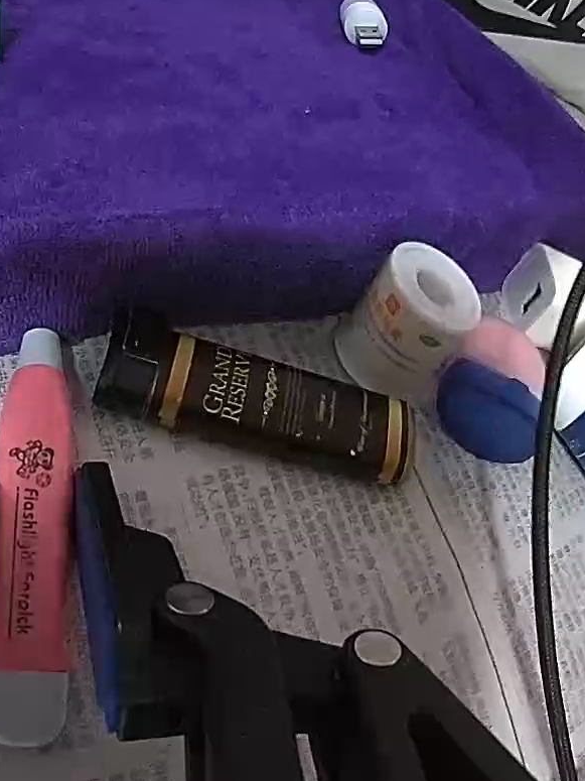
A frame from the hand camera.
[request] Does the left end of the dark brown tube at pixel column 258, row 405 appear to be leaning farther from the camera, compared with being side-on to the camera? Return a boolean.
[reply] False
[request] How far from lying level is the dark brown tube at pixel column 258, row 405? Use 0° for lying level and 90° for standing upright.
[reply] 0 deg
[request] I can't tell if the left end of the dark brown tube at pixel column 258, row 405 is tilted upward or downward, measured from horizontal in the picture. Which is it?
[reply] Up
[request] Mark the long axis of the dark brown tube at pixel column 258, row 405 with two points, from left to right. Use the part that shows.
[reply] column 102, row 359 and column 412, row 450
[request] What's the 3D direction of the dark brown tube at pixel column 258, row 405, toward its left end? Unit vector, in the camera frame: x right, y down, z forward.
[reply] [-0.92, -0.27, -0.28]
